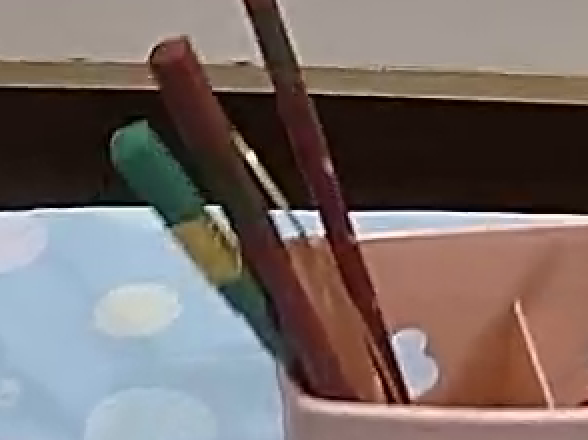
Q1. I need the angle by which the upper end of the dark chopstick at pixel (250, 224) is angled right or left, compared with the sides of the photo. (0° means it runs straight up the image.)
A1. 26° left

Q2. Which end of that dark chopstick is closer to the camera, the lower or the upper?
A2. upper

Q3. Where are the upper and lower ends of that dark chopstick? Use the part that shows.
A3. (162, 43) and (340, 404)

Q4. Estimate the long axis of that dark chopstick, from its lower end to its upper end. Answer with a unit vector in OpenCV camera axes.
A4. [-0.33, -0.72, -0.61]

